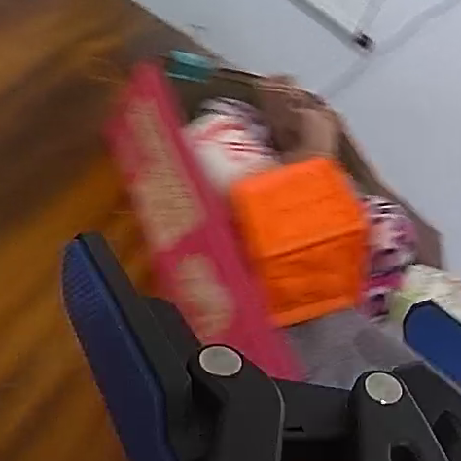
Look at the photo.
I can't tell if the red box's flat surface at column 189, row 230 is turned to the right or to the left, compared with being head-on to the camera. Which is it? To the left
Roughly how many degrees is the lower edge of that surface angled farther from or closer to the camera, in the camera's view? 3 deg closer to the camera
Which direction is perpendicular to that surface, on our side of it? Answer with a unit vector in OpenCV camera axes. x=-0.76, y=-0.02, z=-0.65
